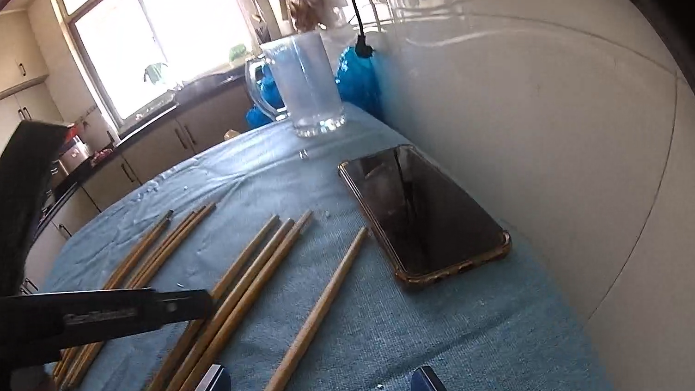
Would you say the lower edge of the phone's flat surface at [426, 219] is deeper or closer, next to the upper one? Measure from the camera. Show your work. Normal (right, down, forward): (-0.23, -0.80, -0.55)
Result: Closer
